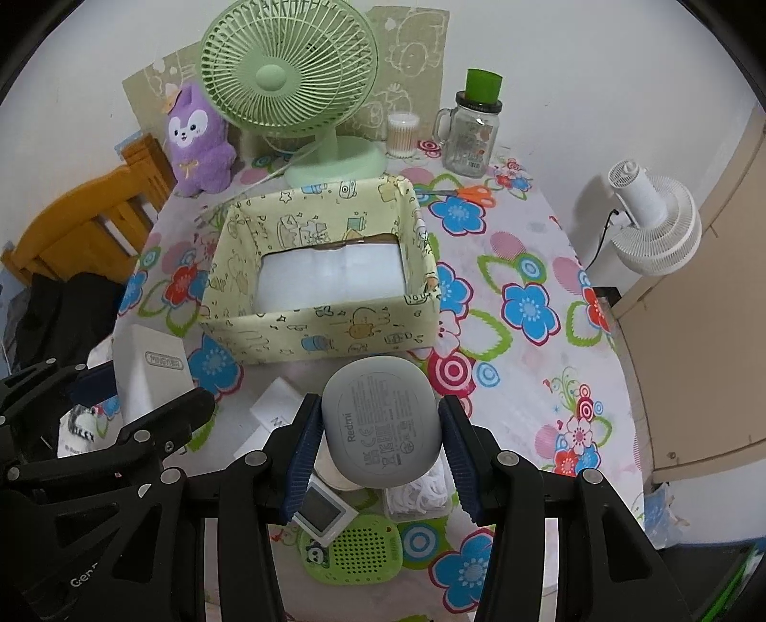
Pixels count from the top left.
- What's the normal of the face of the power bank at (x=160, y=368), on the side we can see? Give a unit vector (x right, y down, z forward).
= [0.86, -0.50, -0.03]
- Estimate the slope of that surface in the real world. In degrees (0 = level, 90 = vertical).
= 74°
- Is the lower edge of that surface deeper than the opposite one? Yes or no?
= No
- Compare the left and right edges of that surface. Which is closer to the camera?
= Left
